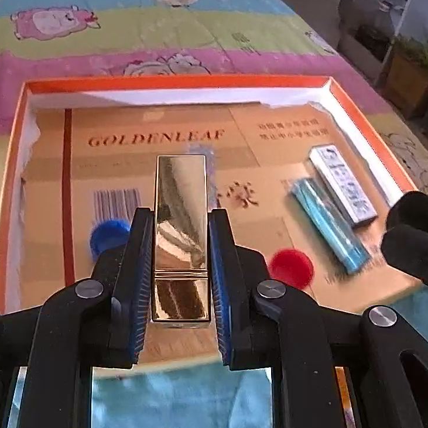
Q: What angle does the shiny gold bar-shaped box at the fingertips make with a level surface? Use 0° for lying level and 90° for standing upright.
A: 13 degrees
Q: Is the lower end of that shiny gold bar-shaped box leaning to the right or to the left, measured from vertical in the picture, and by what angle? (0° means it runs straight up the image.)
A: Left by 1 degree
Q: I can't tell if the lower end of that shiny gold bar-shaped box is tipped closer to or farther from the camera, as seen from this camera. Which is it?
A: Closer
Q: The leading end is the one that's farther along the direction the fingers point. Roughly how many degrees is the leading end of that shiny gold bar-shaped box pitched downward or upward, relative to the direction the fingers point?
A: Up by 38 degrees
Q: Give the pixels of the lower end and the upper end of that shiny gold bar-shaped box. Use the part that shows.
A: <178, 325> and <182, 154>
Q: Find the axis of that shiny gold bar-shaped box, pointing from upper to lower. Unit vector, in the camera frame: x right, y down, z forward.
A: (0.02, 0.93, -0.38)
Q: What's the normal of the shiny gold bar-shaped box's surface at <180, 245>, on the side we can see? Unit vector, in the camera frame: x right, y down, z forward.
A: (0.13, -0.38, -0.92)
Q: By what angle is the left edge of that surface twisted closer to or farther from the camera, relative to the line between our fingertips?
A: Closer by 2 degrees
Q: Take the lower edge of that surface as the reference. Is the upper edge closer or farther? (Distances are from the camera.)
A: Farther
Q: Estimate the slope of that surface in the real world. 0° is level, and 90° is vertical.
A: 14 degrees
